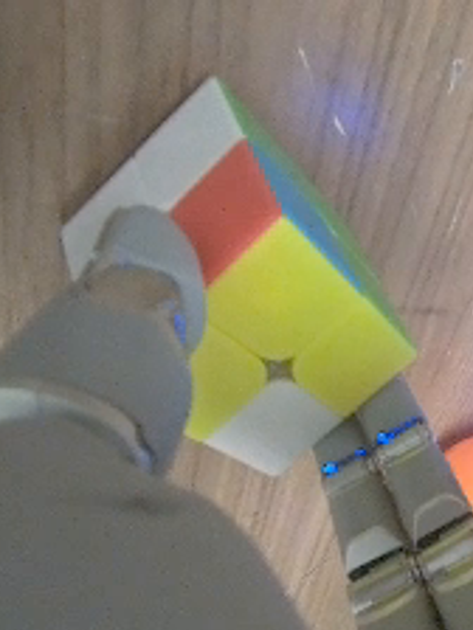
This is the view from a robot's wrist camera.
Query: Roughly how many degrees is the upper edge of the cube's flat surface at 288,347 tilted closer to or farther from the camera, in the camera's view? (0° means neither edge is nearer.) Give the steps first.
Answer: Normal (right, down, forward): [0.14, 0.57, -0.81]
Result: closer by 38 deg
